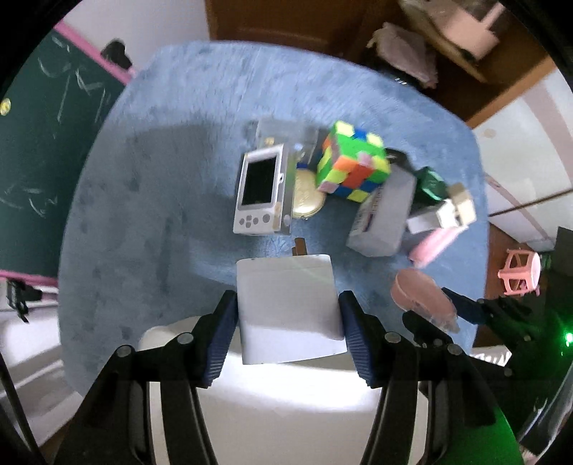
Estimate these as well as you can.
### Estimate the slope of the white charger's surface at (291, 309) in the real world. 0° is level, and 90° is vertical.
18°

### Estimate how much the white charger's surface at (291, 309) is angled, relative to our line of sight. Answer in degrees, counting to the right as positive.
5

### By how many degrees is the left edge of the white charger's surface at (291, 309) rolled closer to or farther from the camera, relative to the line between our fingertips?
closer by 3°

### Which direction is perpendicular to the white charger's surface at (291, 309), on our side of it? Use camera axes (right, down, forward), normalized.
x=0.06, y=-0.43, z=-0.90

